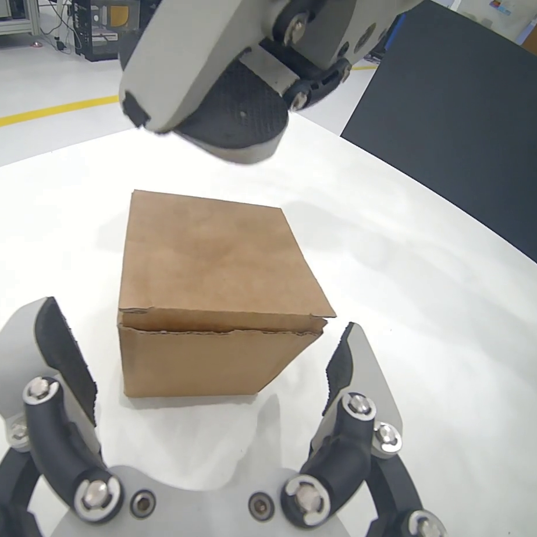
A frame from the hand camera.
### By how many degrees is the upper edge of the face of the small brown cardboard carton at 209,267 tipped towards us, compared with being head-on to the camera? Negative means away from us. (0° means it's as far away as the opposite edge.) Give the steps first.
Normal (right, down, forward): x=0.32, y=-0.73, z=-0.61
Result: -48

